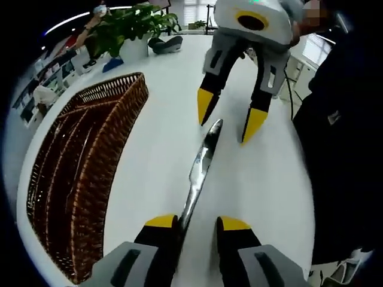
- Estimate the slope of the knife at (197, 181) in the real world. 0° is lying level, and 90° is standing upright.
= 3 degrees
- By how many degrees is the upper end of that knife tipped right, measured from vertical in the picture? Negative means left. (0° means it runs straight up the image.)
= 17
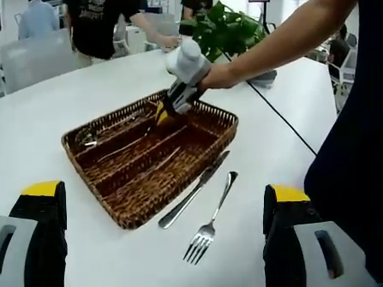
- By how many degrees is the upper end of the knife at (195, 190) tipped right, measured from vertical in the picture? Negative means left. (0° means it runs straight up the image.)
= 40
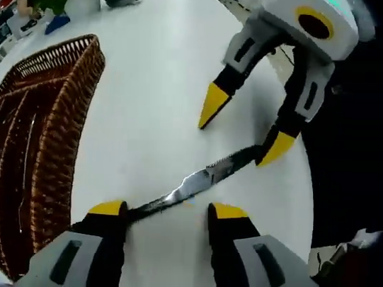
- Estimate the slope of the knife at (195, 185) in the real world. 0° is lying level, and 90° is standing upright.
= 0 degrees
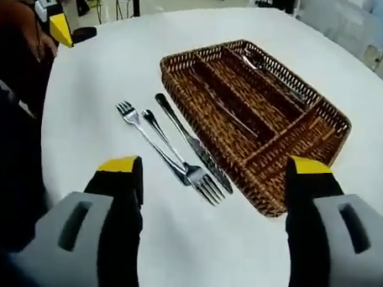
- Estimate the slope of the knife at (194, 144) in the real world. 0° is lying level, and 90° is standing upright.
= 0 degrees
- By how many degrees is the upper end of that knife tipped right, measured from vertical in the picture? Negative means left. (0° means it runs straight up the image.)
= -39
